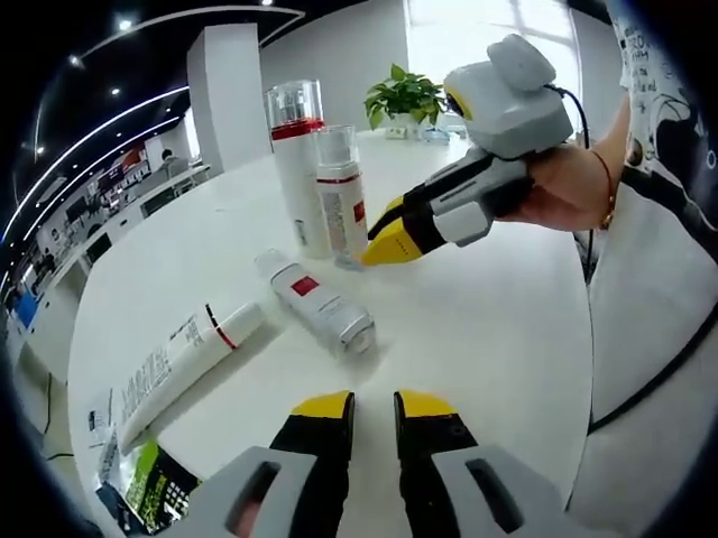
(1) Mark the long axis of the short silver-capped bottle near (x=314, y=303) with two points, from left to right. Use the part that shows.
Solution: (x=261, y=254) and (x=369, y=351)
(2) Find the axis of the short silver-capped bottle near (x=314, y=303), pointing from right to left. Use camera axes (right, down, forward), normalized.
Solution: (-0.68, -0.42, 0.60)
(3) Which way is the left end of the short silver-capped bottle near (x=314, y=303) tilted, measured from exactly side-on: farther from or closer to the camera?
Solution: Farther.
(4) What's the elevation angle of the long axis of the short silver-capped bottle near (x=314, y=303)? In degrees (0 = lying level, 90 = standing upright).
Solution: 2°.
